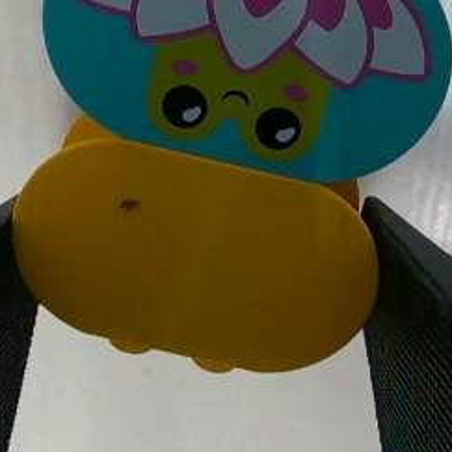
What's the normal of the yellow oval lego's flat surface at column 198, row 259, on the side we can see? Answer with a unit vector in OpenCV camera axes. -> x=-0.07, y=0.45, z=-0.89
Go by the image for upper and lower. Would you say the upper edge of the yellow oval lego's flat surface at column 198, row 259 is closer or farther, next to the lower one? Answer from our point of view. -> Closer
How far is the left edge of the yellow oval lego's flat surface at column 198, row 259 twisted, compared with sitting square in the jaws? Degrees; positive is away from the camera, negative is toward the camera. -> 3
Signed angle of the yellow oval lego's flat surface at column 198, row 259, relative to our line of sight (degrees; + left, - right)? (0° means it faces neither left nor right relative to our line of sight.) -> 7
